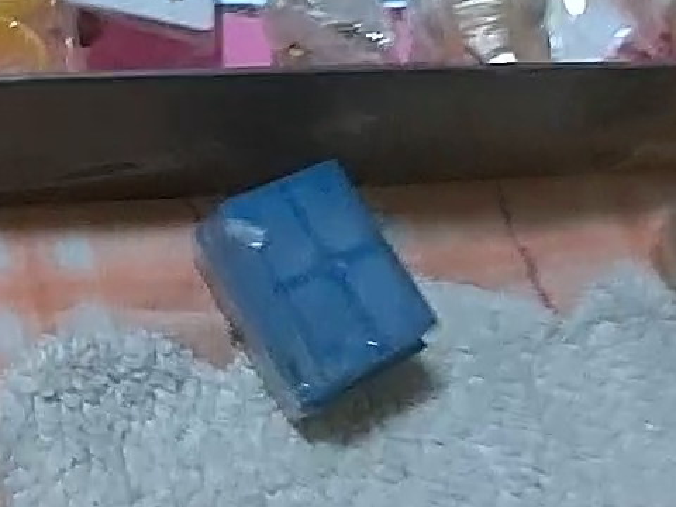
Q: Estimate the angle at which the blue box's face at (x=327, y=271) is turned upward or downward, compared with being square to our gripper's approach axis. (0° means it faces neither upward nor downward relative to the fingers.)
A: 42° up
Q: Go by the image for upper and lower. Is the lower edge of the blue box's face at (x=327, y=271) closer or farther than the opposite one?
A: closer
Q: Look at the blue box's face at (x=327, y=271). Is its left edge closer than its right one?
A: yes
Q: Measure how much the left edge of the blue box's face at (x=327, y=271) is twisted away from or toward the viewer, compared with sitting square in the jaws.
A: 14° toward
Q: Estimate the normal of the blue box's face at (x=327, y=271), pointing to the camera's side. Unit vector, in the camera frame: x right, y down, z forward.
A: [0.27, -0.36, -0.90]
